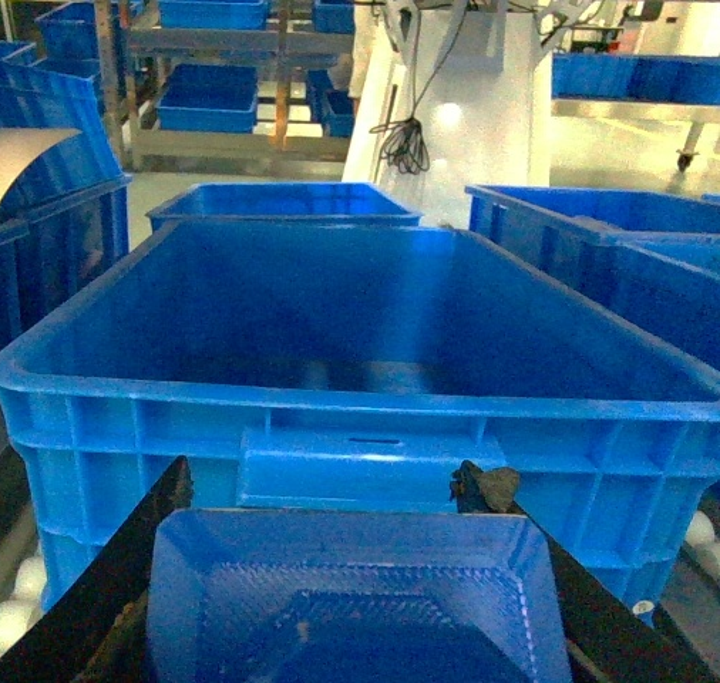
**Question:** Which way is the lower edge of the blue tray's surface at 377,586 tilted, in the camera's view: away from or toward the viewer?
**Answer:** Toward

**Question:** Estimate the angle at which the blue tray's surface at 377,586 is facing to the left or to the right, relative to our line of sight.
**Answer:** Right by 12°

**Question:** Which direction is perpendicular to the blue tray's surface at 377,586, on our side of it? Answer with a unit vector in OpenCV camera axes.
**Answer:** (0.17, -0.62, -0.77)

